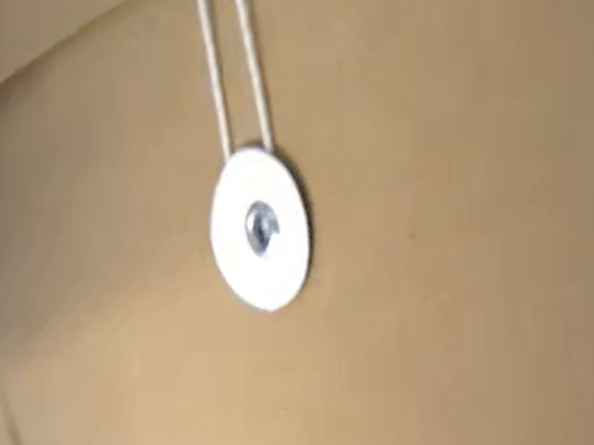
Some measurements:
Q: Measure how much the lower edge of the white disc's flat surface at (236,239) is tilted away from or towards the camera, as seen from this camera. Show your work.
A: Normal (right, down, forward): x=-0.75, y=0.01, z=-0.66
Result: 3° away
